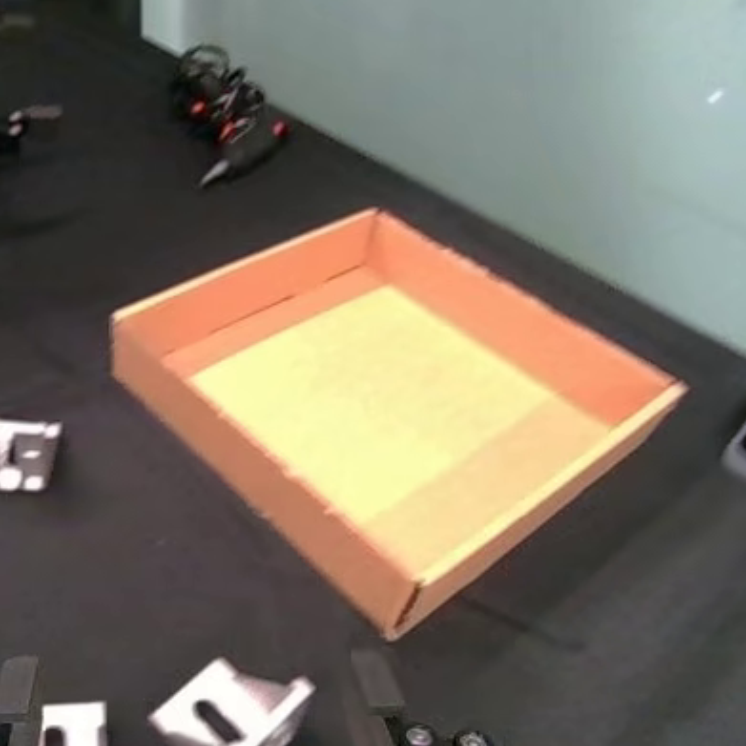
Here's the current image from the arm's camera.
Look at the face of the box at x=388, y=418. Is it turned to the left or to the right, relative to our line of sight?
right
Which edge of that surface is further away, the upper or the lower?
upper
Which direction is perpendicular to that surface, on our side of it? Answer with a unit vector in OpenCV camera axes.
(0.25, -0.74, -0.62)
